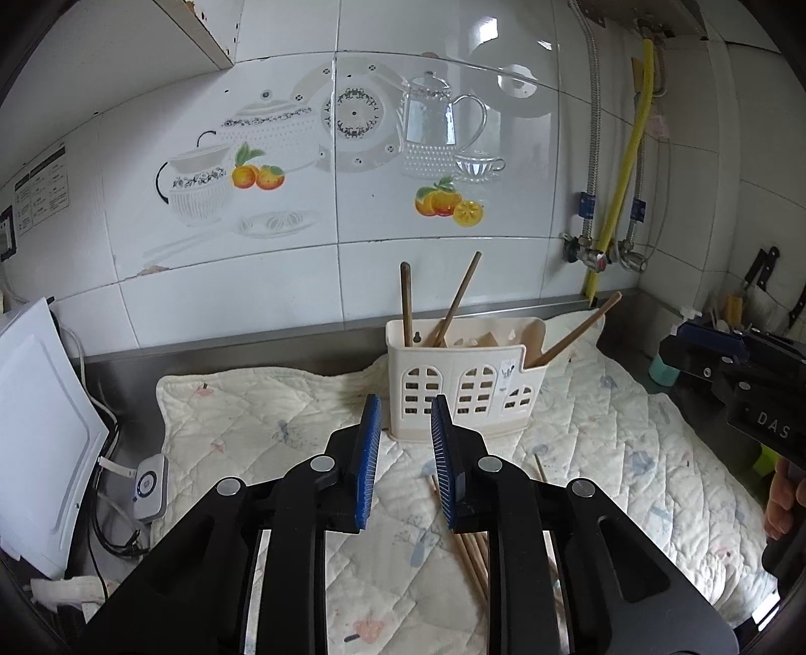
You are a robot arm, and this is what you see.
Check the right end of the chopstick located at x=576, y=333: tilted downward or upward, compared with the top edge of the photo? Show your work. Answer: Ends: right x=621, y=294; left x=528, y=371
Result: Up.
